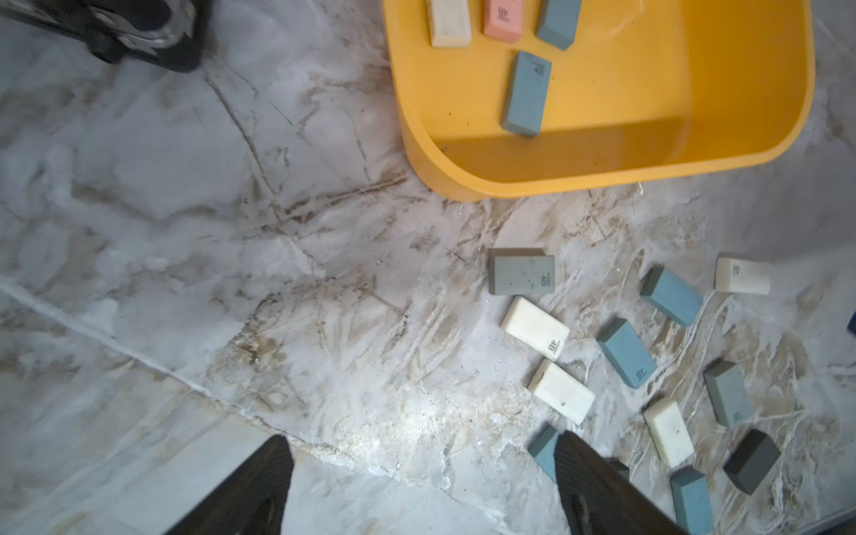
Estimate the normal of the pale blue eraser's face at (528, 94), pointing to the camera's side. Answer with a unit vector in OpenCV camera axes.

(0.20, 0.02, -0.98)

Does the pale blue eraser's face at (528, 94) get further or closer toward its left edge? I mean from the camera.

Closer

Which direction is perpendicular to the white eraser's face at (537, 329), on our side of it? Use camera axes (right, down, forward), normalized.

(0.20, 0.00, -0.98)

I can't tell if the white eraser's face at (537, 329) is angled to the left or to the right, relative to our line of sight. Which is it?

To the right

